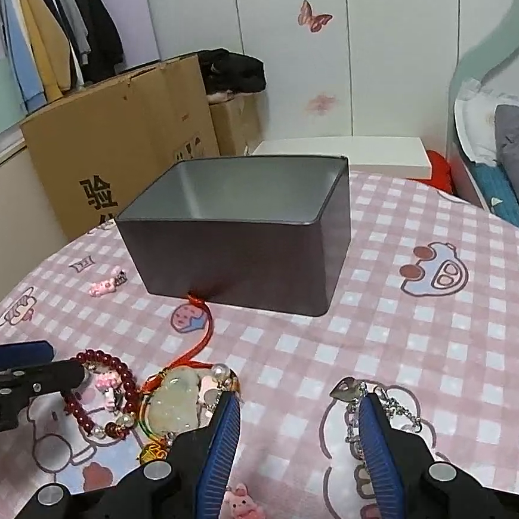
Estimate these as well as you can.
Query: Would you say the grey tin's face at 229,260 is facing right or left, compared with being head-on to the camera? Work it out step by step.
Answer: Normal (right, down, forward): (-0.35, 0.61, -0.71)
Result: left
